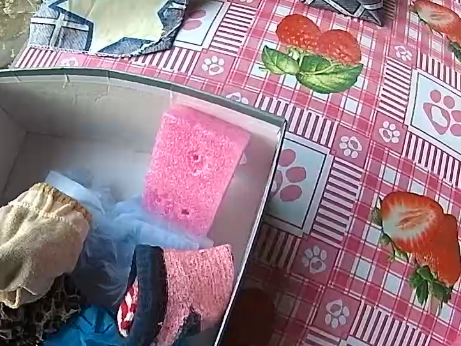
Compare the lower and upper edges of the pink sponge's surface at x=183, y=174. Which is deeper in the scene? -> The lower edge.
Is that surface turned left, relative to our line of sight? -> Yes.
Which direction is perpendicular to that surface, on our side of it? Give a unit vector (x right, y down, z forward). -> (-0.28, 0.35, -0.90)
